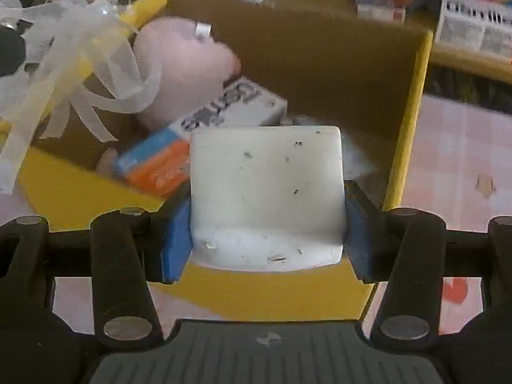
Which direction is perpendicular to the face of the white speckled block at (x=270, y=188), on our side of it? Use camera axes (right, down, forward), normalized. (-0.04, -0.39, -0.92)
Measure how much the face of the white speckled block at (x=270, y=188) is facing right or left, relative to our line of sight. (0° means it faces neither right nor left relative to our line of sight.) 1 deg left
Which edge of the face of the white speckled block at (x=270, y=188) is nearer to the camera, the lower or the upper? Lower
